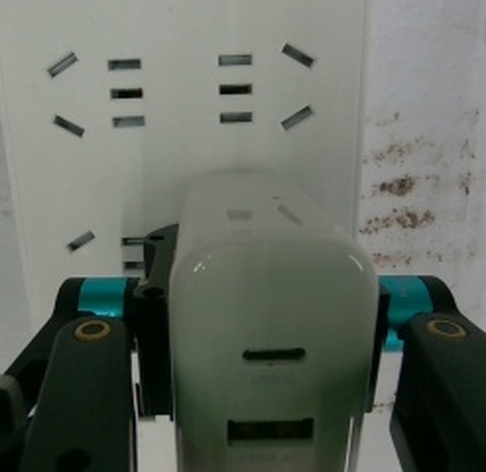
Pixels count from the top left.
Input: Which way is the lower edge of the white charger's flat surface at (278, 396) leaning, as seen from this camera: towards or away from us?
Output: Away.
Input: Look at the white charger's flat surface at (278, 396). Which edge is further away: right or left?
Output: Right.
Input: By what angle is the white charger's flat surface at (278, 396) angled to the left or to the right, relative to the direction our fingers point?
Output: 1° right.
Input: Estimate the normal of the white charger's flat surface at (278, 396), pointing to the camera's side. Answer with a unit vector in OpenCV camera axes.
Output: x=0.11, y=0.29, z=-0.95
